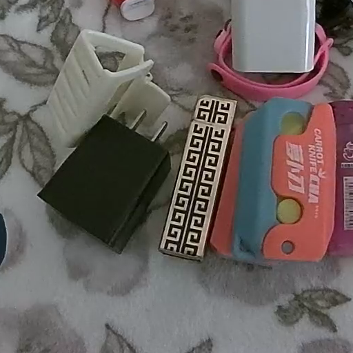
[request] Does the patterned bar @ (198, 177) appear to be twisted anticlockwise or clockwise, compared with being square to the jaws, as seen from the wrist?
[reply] clockwise
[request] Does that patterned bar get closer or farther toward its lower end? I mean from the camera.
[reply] closer
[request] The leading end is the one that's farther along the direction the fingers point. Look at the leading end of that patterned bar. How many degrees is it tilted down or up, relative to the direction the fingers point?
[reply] up by 49 degrees
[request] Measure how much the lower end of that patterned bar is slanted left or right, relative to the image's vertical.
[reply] left by 14 degrees
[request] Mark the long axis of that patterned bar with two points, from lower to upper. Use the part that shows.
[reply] (178, 257) and (218, 97)
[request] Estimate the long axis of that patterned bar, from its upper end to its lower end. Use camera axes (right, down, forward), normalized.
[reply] (-0.25, 0.94, -0.23)
